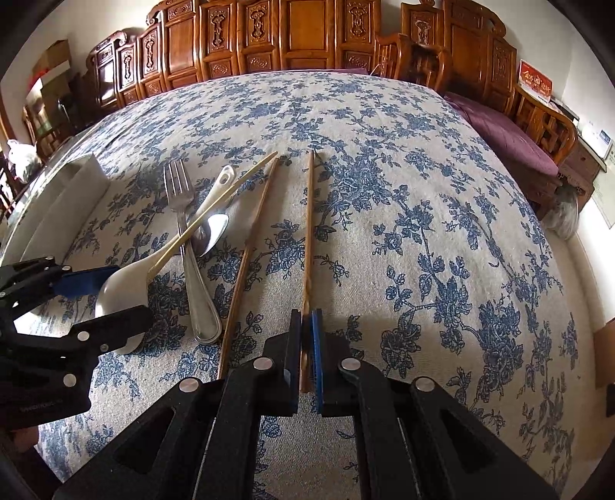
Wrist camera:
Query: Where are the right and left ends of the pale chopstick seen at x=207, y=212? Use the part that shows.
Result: x=276, y=151 and x=146, y=281
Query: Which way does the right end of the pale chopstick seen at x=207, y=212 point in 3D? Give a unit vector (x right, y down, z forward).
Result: (0.46, -0.71, 0.54)
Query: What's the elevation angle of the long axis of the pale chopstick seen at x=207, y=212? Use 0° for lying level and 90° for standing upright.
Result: 3 deg.
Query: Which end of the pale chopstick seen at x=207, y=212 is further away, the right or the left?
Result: The right end.
